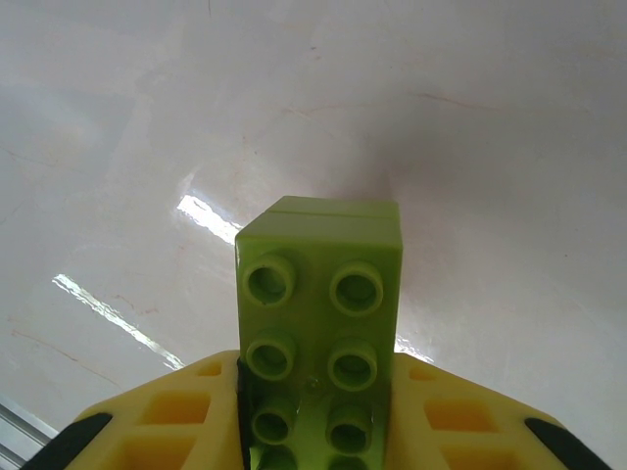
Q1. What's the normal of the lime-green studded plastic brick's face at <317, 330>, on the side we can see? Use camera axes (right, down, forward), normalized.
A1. x=-0.13, y=0.23, z=-0.96

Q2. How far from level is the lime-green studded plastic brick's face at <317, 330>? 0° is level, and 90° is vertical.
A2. 5°.

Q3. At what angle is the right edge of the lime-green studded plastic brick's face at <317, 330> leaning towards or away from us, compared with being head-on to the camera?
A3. Towards us by 8°.

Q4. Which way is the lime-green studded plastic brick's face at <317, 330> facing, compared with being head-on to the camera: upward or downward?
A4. Downward.

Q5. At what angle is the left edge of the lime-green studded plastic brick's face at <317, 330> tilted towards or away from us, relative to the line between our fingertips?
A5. Away from us by 7°.

